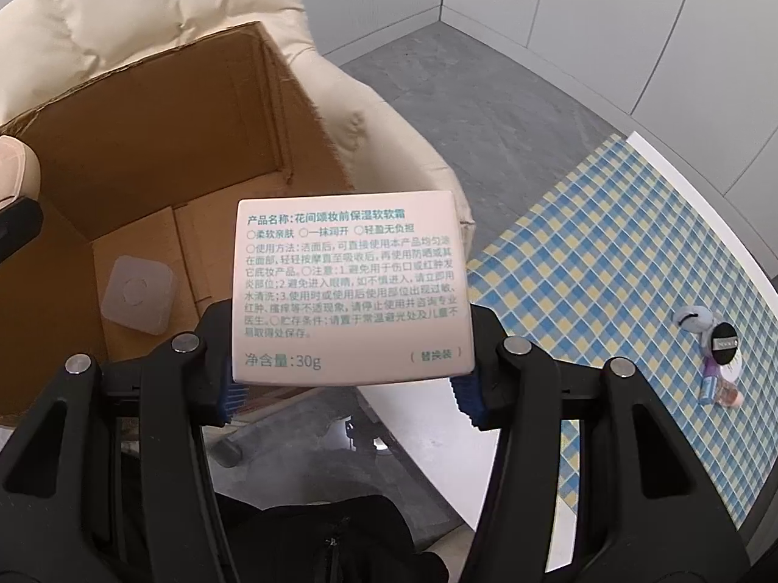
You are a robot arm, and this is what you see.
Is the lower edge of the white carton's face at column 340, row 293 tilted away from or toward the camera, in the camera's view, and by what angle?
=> toward by 7 deg
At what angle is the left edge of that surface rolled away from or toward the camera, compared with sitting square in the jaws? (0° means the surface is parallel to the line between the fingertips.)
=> away by 2 deg
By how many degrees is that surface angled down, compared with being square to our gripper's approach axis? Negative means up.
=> -40
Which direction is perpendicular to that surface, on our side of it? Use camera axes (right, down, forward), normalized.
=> x=0.07, y=-0.13, z=-0.99
